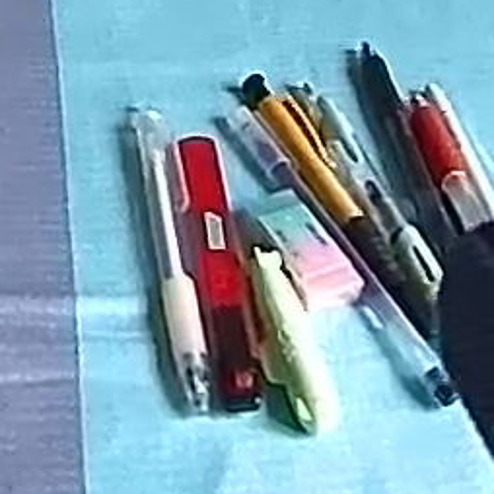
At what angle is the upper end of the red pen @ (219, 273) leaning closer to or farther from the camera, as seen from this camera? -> 42 degrees farther from the camera
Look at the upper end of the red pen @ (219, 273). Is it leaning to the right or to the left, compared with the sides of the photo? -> to the left
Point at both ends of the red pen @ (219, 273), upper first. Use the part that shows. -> (194, 137) and (242, 410)
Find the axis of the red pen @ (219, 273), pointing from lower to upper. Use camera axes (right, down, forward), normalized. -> x=-0.16, y=-0.73, z=0.67
